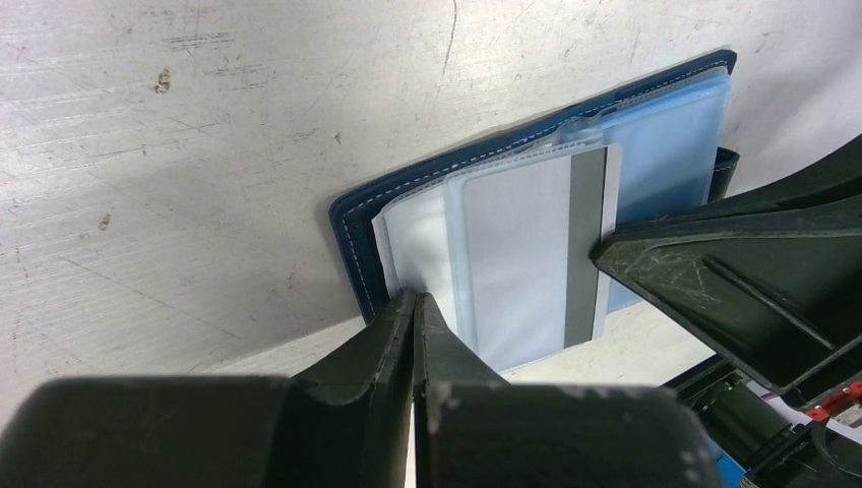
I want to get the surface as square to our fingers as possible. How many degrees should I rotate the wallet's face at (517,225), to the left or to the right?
Turn it left by 23 degrees
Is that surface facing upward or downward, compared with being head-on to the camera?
Down
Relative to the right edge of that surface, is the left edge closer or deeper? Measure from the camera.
Closer
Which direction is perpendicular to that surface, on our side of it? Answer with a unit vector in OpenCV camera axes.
(0.37, 0.47, -0.80)
